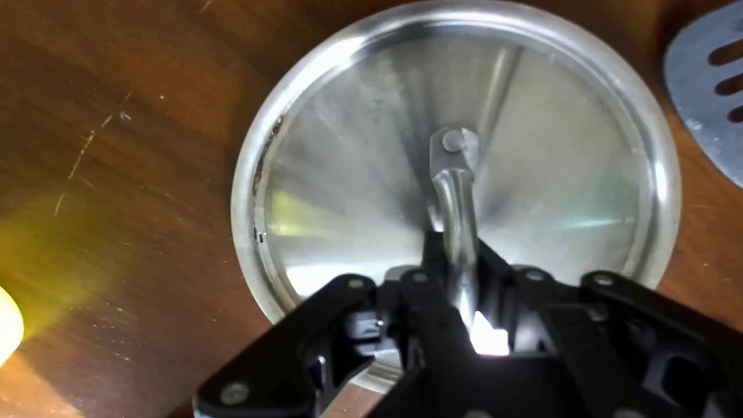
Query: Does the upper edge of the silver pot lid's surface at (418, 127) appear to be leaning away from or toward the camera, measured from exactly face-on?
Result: toward
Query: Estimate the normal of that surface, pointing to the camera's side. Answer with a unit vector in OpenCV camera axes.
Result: (-0.10, 0.33, -0.94)
